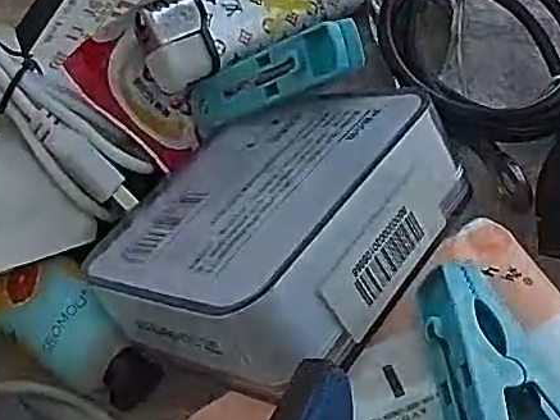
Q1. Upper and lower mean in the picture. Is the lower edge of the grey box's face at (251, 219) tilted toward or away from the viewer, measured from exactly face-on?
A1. Toward

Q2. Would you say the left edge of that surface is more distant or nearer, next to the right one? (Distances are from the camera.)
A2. More distant

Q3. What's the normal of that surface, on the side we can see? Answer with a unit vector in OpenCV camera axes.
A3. (-0.48, -0.76, -0.44)

